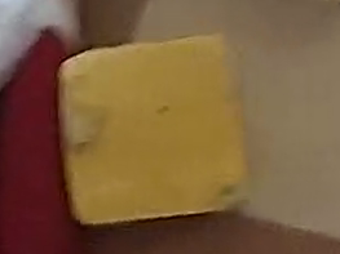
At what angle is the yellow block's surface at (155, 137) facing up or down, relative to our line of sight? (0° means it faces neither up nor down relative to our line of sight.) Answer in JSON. {"direction": "up", "degrees": 3}
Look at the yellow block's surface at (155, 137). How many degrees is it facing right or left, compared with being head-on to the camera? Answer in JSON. {"direction": "left", "degrees": 3}
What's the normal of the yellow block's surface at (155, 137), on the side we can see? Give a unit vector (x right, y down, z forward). x=-0.03, y=-0.06, z=-1.00
